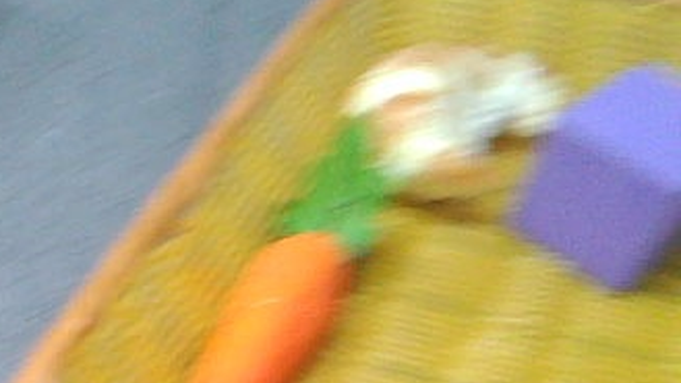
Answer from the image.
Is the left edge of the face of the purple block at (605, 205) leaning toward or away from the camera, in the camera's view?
Away
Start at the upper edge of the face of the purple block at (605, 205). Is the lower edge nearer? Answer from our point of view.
No
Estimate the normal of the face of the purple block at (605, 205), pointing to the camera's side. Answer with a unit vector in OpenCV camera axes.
x=-0.66, y=0.42, z=-0.62
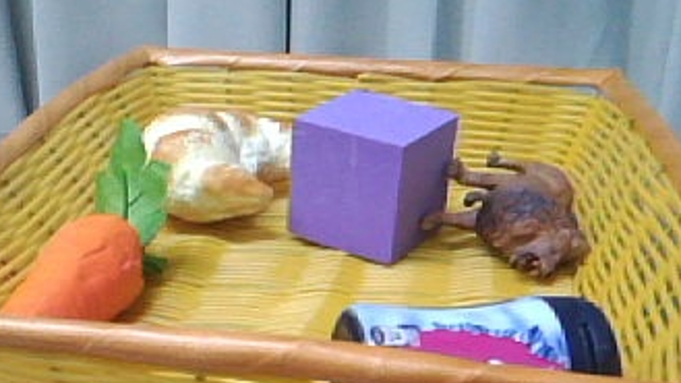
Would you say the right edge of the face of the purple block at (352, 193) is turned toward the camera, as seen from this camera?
Yes
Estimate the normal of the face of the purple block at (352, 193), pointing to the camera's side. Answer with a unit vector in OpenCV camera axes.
x=-0.50, y=0.32, z=-0.81
